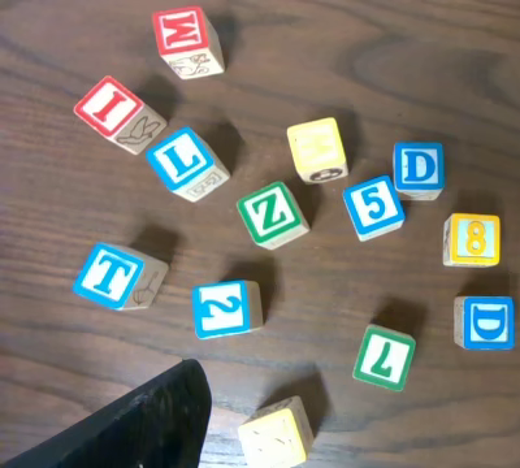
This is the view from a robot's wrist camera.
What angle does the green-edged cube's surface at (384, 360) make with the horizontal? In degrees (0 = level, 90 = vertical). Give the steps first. Normal (right, down, forward): [-0.26, -0.16, -0.95]
Up: [-0.24, -0.14, -0.96]
Result: 2 deg
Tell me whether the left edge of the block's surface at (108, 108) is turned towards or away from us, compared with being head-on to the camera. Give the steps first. Normal (right, down, forward): [-0.24, -0.14, -0.96]
Result: away
